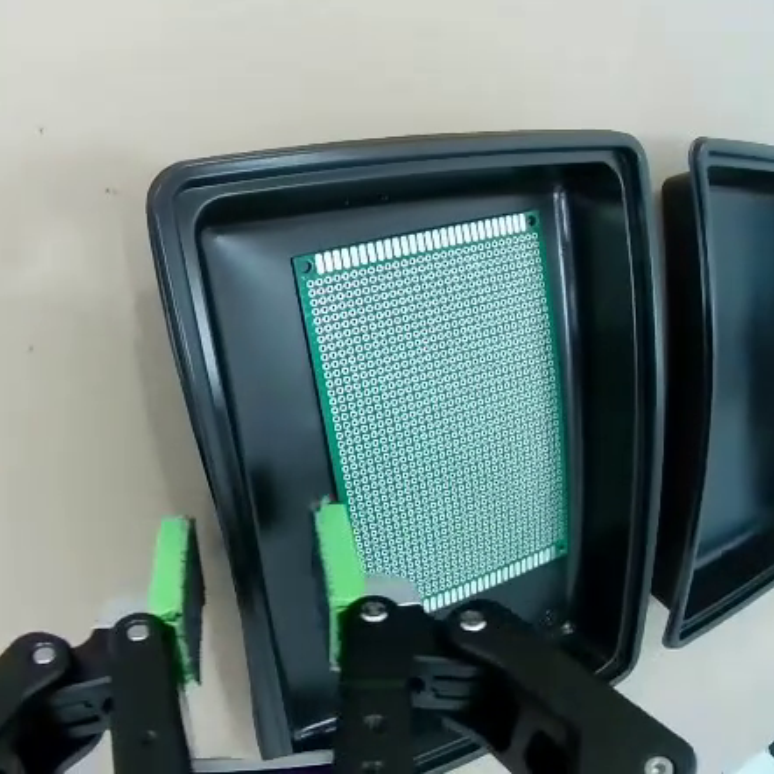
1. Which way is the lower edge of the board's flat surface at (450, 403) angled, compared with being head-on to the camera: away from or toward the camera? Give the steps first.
Normal (right, down, forward): x=0.41, y=0.18, z=-0.90
Result: away
